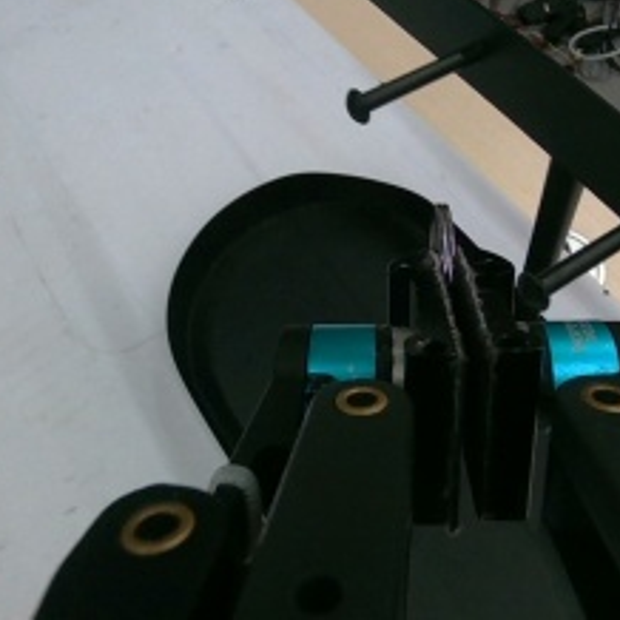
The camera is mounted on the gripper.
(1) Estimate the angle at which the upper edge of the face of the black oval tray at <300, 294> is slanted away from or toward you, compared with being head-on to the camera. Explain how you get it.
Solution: Normal (right, down, forward): (-0.12, -0.44, -0.89)
Result: away by 28°
